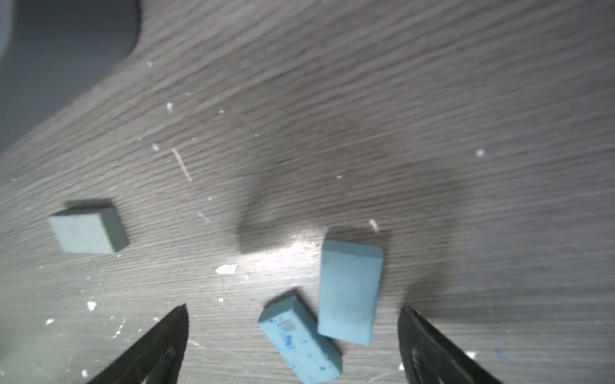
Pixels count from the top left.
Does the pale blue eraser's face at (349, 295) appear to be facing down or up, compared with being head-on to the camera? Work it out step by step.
Normal (right, down, forward): [-0.25, 0.25, -0.93]
Result: Down
